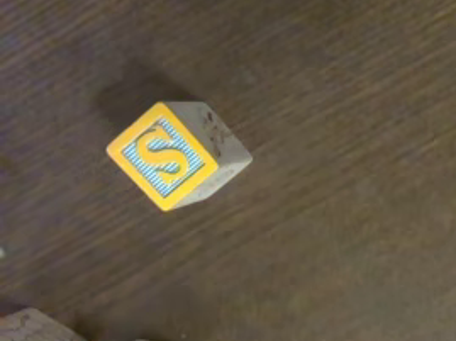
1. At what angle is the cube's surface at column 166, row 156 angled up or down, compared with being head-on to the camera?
Down by 5 degrees
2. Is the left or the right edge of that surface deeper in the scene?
The left edge
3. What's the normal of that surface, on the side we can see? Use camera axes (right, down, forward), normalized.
x=-0.39, y=0.10, z=-0.91
